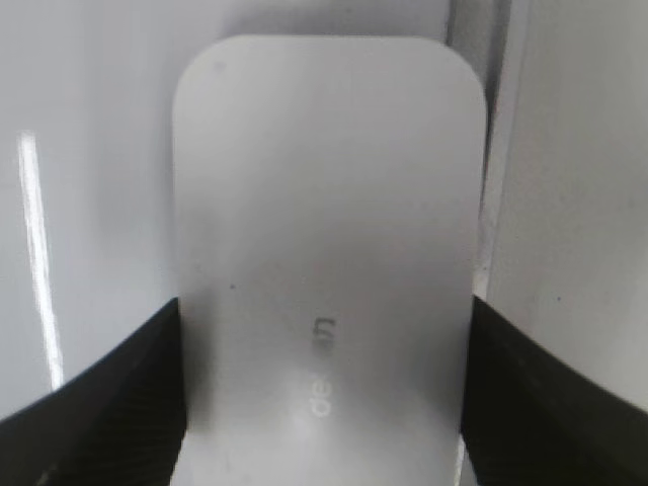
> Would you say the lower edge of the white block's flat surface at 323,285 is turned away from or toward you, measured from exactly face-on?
Away from me
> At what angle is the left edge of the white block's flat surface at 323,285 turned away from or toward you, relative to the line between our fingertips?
Away from me by 3 degrees
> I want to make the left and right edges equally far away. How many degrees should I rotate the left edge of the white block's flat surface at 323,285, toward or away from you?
Turn it toward me by 2 degrees
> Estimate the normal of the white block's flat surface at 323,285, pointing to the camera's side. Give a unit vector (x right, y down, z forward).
(-0.03, 0.22, -0.97)
